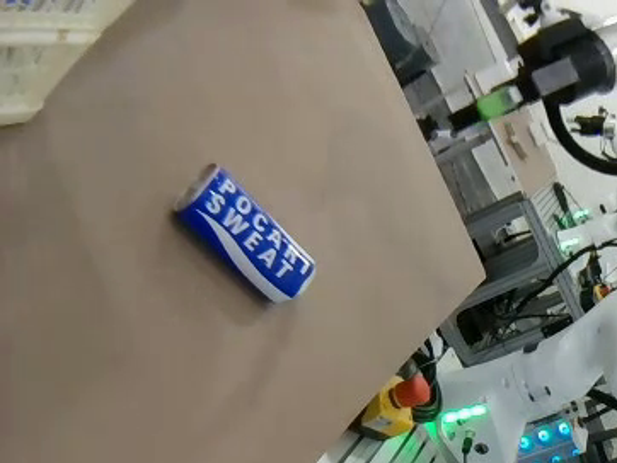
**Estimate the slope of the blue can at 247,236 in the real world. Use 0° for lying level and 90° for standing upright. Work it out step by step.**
Ends: left 192,182; right 302,290
Axis, right to left (right, down, forward): x=-0.62, y=-0.66, z=-0.42
Up: x=0.76, y=-0.42, z=-0.49
Result: 1 degree.

